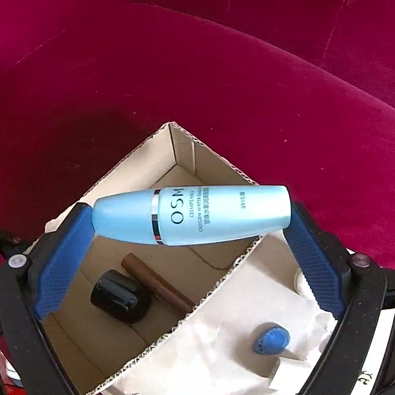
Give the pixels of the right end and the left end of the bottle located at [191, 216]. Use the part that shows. [291, 209] and [92, 216]
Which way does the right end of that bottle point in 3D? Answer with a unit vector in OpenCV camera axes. [1.00, -0.04, -0.02]
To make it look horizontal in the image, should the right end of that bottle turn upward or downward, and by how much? Turn it 2 deg down
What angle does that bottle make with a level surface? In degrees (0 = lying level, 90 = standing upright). 0 deg
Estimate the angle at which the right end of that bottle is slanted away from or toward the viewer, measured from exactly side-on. 3 deg toward
